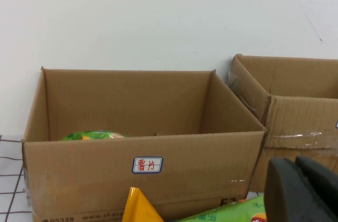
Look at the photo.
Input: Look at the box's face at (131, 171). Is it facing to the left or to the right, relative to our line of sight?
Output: right
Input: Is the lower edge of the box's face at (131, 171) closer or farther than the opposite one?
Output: farther
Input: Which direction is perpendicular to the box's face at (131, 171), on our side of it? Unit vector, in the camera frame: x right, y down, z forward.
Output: [0.25, 0.51, -0.82]
